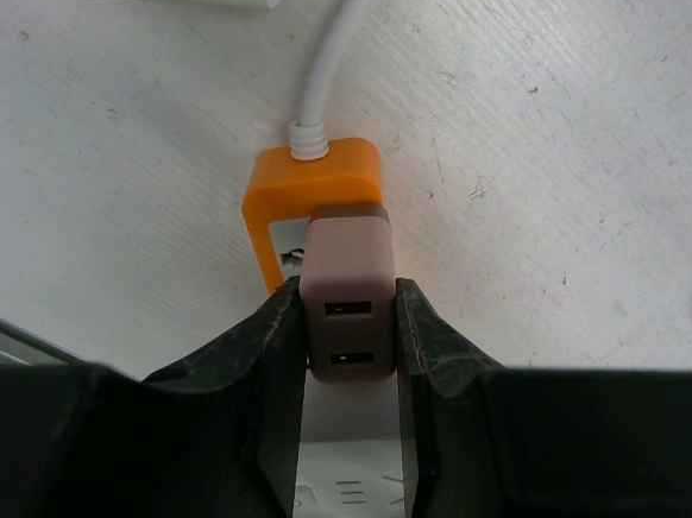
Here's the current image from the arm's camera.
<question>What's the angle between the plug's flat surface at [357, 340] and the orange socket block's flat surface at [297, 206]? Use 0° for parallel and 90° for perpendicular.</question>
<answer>5°</answer>
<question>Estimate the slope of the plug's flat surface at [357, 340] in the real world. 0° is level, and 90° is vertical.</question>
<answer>6°</answer>
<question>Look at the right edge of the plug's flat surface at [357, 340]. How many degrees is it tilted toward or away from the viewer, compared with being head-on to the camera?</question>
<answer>Toward by 1°</answer>
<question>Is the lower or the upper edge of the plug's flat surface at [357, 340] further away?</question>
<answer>Lower</answer>
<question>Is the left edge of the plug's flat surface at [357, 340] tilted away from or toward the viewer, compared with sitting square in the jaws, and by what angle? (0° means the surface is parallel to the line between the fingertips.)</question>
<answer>Toward by 1°</answer>
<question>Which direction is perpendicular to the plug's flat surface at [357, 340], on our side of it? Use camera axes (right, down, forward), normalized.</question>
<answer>x=-0.03, y=0.51, z=-0.86</answer>
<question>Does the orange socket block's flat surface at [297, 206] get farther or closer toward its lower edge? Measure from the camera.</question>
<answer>Farther</answer>
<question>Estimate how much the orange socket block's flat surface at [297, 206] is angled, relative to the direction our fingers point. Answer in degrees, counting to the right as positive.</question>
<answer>3</answer>
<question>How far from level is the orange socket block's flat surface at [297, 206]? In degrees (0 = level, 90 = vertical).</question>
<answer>2°</answer>
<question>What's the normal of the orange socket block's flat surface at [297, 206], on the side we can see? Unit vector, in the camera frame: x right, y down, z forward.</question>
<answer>x=0.00, y=0.57, z=-0.82</answer>
